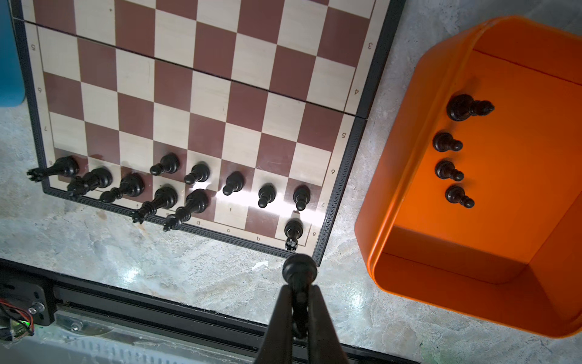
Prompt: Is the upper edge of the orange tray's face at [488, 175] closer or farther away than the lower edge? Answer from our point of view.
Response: closer

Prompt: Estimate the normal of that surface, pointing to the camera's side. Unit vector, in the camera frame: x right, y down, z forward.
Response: x=-0.09, y=0.32, z=-0.94

